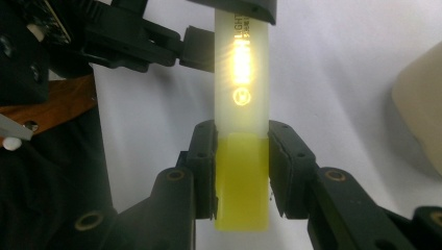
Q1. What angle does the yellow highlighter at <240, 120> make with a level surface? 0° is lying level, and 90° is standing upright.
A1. 5 degrees.

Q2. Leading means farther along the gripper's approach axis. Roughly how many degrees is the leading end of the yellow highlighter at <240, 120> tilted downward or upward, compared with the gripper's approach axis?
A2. 65 degrees upward.

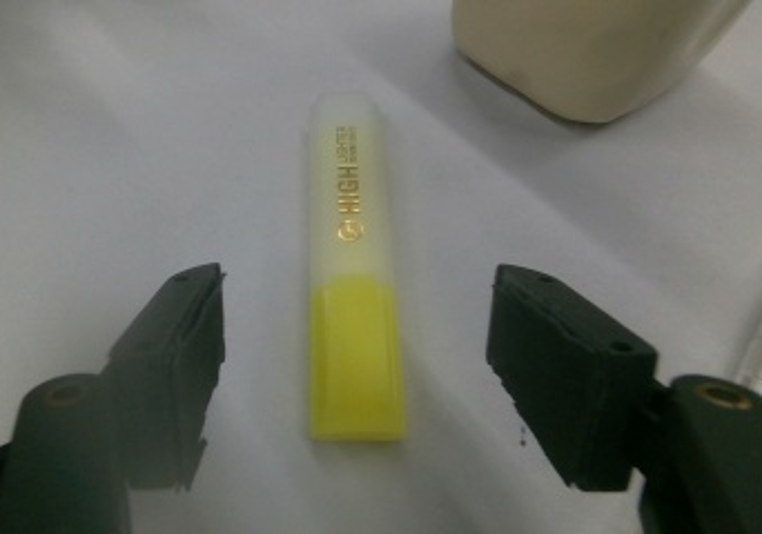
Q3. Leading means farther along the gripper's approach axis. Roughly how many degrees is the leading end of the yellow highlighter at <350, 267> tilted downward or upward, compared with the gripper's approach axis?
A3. 41 degrees upward.

